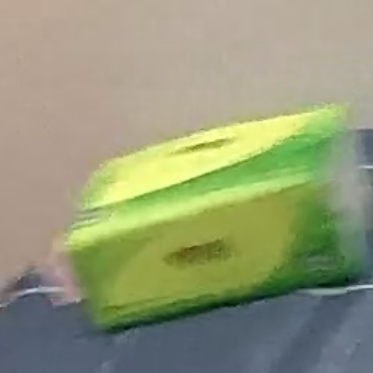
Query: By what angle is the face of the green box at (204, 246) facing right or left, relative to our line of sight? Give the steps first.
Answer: Normal (right, down, forward): [-0.20, 0.42, -0.88]
Result: Left by 12 degrees.
